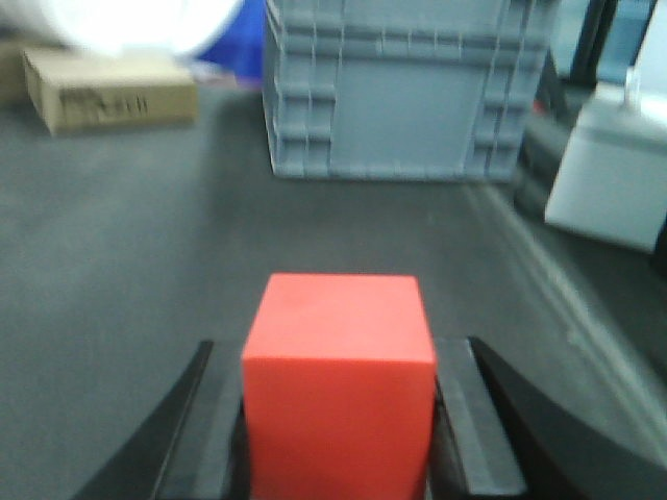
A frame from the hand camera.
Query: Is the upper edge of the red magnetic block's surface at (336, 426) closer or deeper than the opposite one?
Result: closer
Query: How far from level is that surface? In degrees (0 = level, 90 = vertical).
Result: 81 degrees
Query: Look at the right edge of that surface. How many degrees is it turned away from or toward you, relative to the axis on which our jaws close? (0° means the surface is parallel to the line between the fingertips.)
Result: 1 degree away from me
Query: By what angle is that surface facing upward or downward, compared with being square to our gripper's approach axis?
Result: 1 degree upward
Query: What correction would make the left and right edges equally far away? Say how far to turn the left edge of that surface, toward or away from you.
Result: turn it 2 degrees away from me
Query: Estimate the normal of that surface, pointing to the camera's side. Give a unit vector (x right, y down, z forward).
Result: [0.02, 0.38, -0.92]
